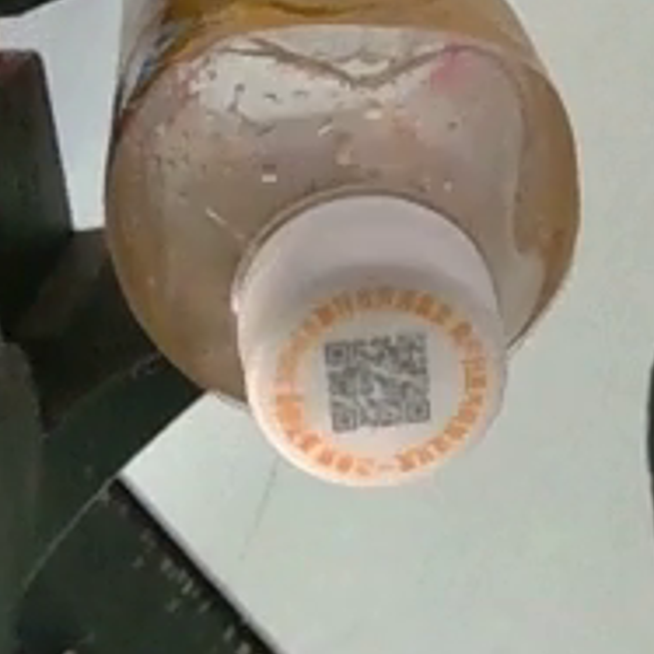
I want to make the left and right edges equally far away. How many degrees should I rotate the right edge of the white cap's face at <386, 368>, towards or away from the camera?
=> Turn it towards the camera by 7°
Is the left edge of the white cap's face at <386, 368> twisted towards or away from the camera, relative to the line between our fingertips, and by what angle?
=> Towards the camera by 5°
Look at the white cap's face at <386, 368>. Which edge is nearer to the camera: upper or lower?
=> The upper edge
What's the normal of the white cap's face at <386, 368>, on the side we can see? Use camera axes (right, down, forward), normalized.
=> x=0.07, y=0.46, z=-0.89
